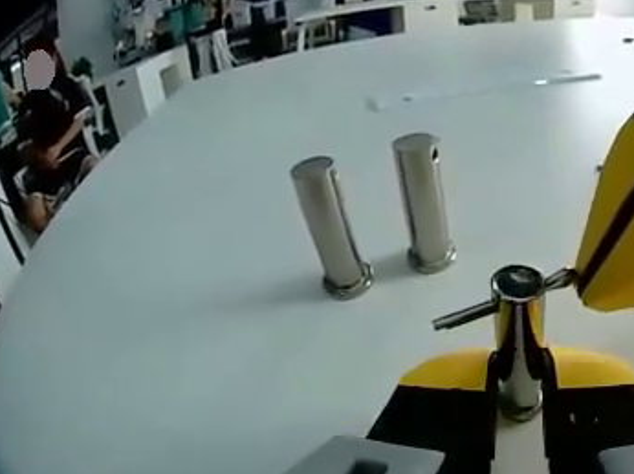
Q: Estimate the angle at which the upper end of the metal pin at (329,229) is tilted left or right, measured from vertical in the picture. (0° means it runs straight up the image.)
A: 17° left.
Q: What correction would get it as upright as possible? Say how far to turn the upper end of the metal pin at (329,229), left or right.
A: Turn it 2° left.
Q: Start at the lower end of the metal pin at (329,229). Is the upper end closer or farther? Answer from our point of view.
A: Closer.
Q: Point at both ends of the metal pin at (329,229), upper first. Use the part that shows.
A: (310,158) and (352,298)
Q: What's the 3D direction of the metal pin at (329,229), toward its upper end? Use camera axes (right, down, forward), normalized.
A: [-0.26, -0.81, -0.53]
